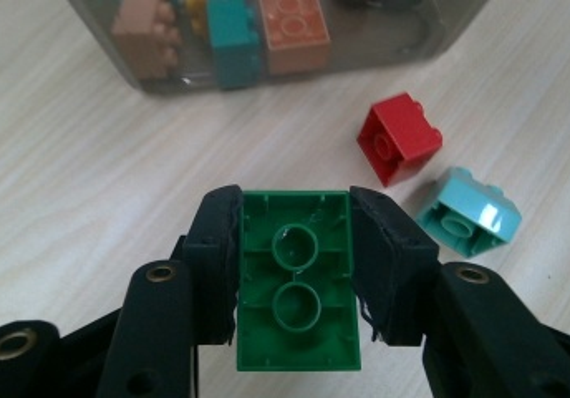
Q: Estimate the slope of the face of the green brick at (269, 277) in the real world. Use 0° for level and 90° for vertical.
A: 4 degrees.
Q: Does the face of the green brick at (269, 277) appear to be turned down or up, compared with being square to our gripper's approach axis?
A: Up.
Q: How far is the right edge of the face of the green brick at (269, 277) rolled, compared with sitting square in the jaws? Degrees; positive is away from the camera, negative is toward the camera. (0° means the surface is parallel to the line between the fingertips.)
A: 2
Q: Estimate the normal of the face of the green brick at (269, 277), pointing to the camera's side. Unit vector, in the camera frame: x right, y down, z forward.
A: x=0.09, y=-0.34, z=-0.94
